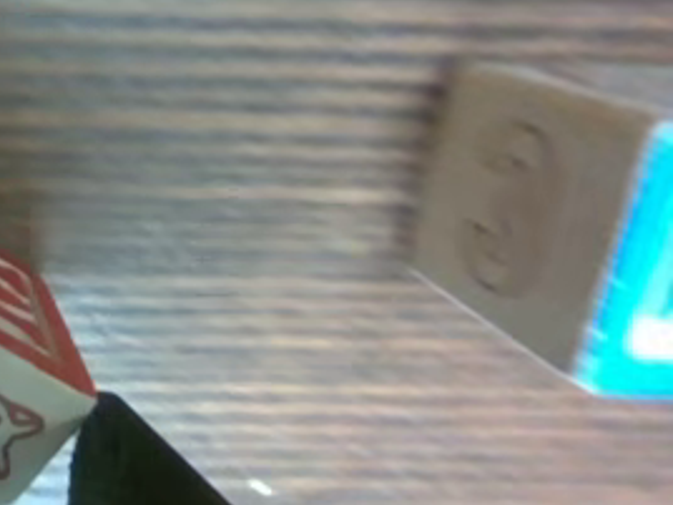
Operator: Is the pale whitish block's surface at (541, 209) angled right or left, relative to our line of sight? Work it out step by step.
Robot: Normal (right, down, forward): x=-0.87, y=0.00, z=-0.50
Result: left
